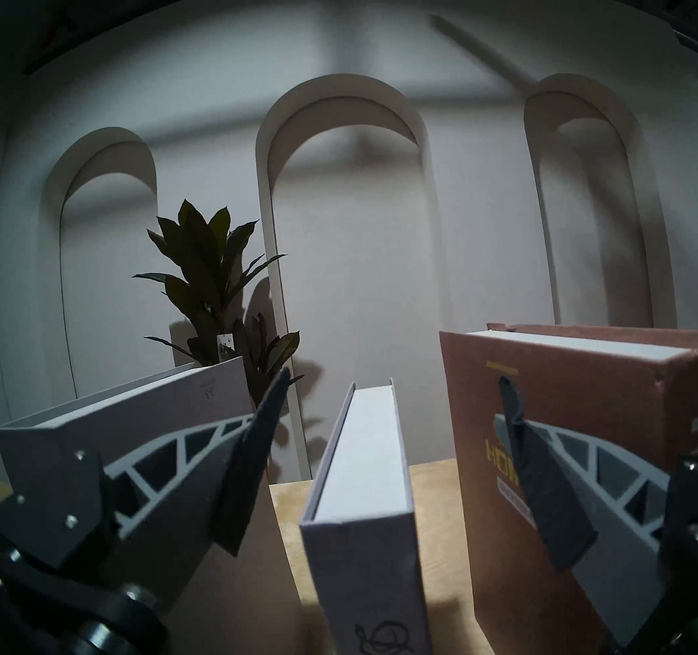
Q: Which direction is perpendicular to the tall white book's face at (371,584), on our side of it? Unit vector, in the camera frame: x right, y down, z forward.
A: [-0.10, 0.07, -0.99]
